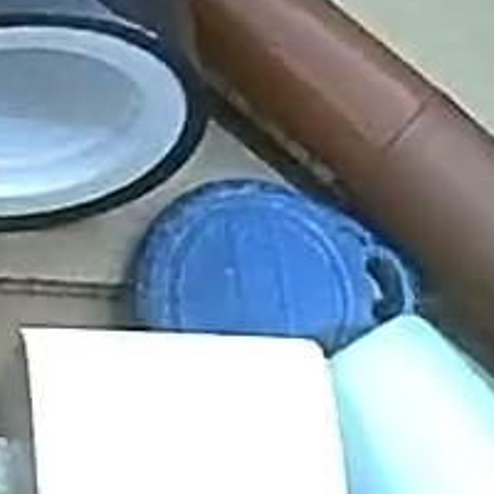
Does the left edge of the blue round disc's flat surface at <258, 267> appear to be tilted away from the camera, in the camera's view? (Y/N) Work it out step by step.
Normal (right, down, forward): (0.14, -0.46, -0.88)
Result: N
